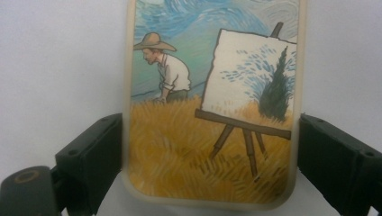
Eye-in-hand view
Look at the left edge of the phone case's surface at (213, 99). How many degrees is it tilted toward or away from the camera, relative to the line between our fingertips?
1° away from the camera.
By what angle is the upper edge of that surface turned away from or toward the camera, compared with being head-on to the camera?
0°.
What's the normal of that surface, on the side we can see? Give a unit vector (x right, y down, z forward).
(-0.01, 0.04, -1.00)
